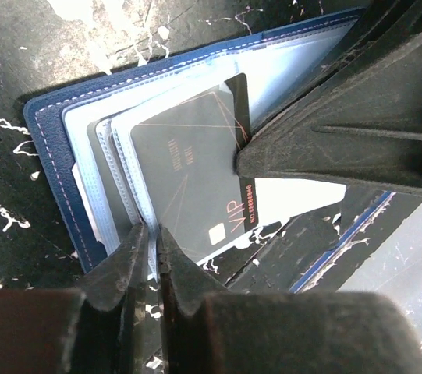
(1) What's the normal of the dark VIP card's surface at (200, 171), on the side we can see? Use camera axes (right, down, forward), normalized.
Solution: x=0.56, y=0.37, z=-0.74
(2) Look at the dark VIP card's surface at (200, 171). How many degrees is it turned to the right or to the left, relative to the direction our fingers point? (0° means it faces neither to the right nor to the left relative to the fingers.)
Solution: Right by 28°.
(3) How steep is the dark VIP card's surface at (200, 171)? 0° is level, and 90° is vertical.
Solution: 3°.
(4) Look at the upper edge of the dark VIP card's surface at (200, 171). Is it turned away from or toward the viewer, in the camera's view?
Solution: Toward.
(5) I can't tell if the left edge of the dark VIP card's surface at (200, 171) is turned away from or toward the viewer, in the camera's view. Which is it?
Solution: Toward.
